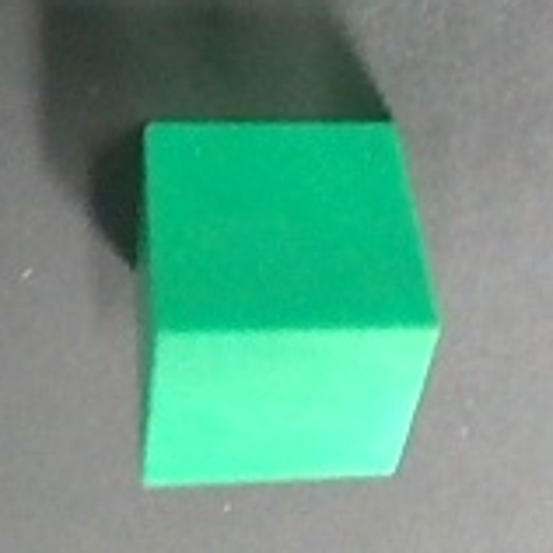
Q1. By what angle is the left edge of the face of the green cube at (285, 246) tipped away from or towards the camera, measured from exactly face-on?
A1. Towards by 7 deg.

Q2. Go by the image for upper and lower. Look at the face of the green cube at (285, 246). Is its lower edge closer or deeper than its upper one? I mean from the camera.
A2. Closer.

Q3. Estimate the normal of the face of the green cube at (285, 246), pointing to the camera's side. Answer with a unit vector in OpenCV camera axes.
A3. (0.09, -0.58, -0.81)

